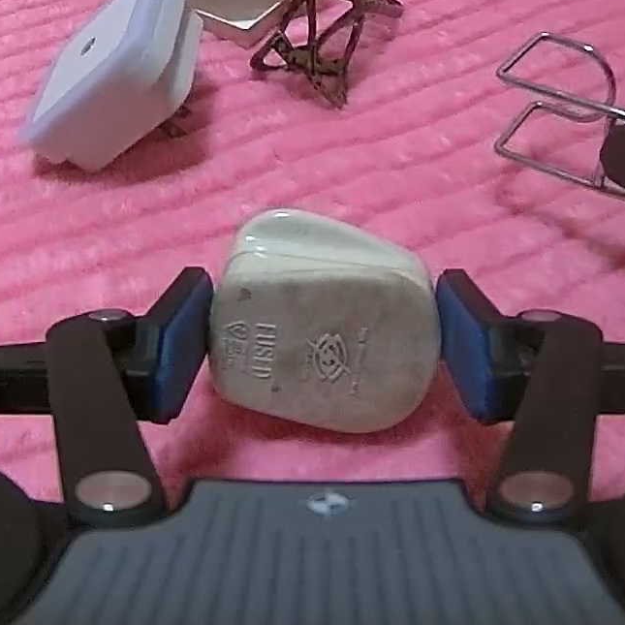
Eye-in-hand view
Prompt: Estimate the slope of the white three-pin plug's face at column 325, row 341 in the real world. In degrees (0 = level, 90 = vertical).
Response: 61 degrees

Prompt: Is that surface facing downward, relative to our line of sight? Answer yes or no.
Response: Yes

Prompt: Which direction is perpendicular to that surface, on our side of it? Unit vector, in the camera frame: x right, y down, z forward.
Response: [-0.07, 0.45, -0.89]

